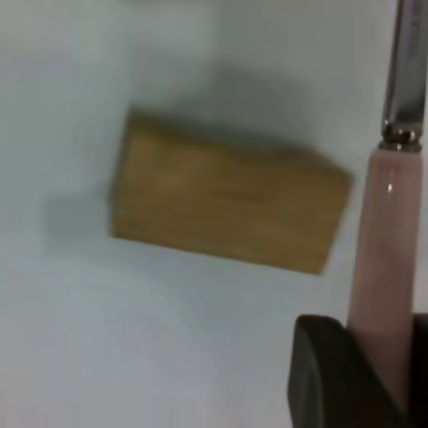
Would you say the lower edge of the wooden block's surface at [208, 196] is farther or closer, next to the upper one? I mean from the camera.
farther
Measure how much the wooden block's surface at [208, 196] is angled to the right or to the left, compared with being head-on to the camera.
right by 4 degrees
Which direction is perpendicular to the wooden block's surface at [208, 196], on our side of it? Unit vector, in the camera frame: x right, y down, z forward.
[0.07, 0.34, -0.94]
